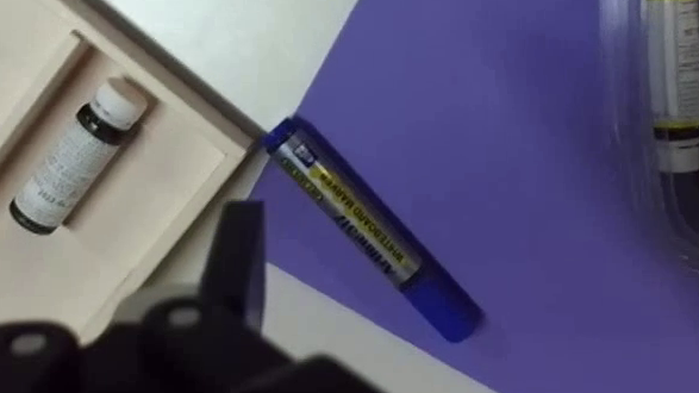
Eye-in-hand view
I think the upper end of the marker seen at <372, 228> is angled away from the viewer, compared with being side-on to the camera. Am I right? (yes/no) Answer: no
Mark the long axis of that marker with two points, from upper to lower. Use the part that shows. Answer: <278, 125> and <470, 334>
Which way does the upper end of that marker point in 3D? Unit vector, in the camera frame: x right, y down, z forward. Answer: (-0.66, -0.73, -0.17)
